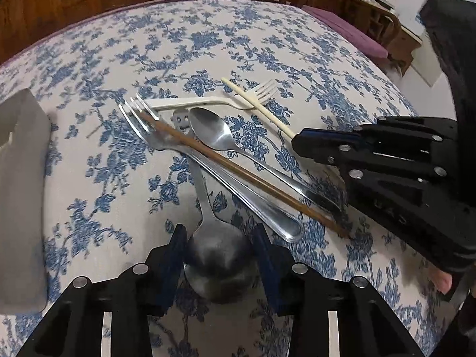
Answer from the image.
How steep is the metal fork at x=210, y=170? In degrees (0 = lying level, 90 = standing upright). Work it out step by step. Ends: left x=116, y=107; right x=304, y=234
Axis, right to left (right, down, forward): x=-0.82, y=-0.55, z=0.16
Up: x=0.14, y=-0.46, z=-0.88
Result: 0°
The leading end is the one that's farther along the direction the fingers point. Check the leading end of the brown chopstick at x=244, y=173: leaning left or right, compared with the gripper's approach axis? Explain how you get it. Ends: left x=138, y=113; right x=348, y=236
Axis, right to left (right, down, forward): x=-0.86, y=-0.51, z=0.08
Fingers: x=-0.09, y=-0.27, z=0.96
Result: Left
